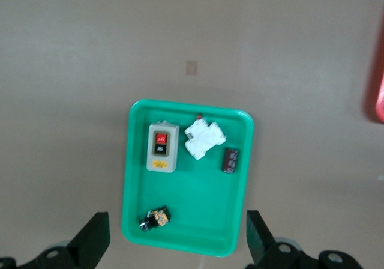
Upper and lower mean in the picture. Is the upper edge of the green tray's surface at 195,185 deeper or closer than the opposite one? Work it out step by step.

Normal (right, down, forward): x=-0.10, y=0.16, z=-0.98
Result: closer

